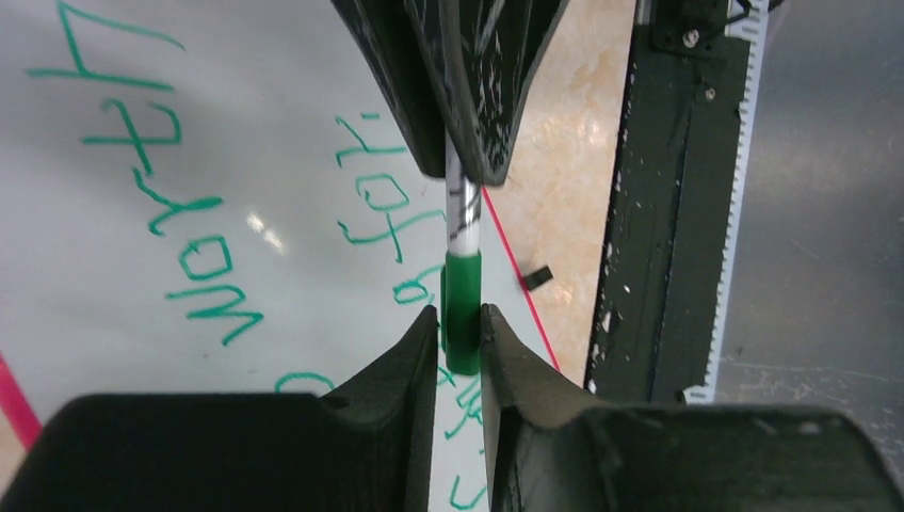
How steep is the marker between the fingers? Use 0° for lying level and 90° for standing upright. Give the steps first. Ends: lower column 463, row 375; upper column 459, row 132
Axis, upper to lower (right, down, forward): [0.02, 0.96, 0.28]
Up: [0.11, 0.03, -0.99]
Result: 14°
